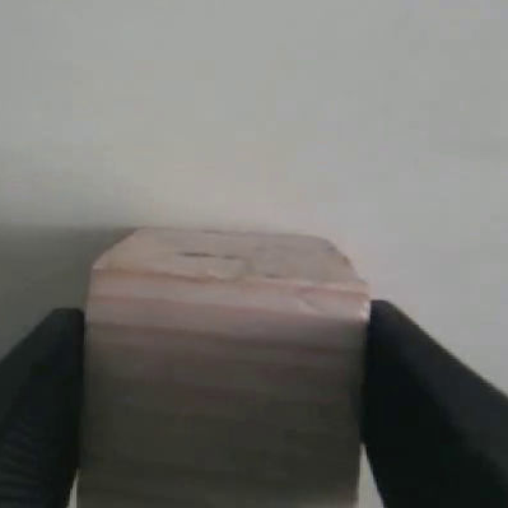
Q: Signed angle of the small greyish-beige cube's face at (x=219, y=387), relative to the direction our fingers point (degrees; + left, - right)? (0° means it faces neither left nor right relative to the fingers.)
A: 5
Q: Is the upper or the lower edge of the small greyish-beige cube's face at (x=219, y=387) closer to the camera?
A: upper
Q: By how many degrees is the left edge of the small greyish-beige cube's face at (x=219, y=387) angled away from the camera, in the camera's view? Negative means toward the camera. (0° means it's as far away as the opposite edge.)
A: 3
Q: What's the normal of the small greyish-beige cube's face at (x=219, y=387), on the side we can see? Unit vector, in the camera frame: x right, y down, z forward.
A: [0.00, 0.12, -0.99]
